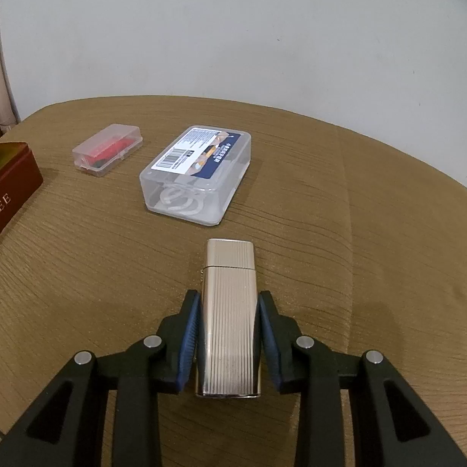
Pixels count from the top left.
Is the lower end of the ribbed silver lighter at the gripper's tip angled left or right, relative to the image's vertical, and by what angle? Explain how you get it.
Ends: lower (227, 397); upper (231, 239)
Result: left by 1 deg
